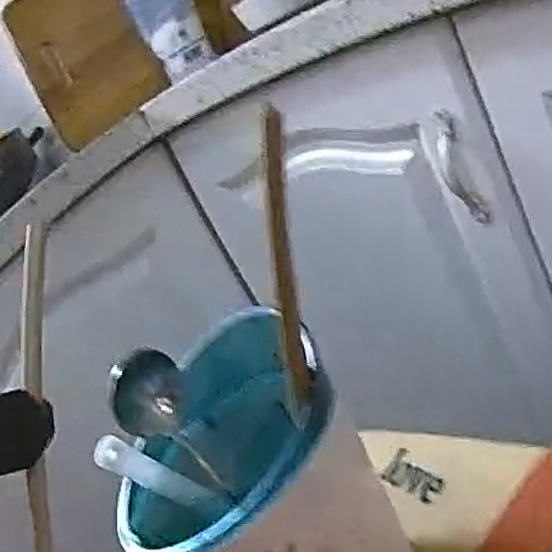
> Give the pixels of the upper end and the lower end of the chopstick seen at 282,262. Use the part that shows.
270,103 and 305,421
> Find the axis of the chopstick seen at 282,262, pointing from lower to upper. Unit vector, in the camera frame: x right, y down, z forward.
[-0.15, -0.90, -0.41]
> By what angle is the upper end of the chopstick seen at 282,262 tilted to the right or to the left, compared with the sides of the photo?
6° to the left.
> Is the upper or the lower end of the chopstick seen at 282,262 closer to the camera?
The upper end.
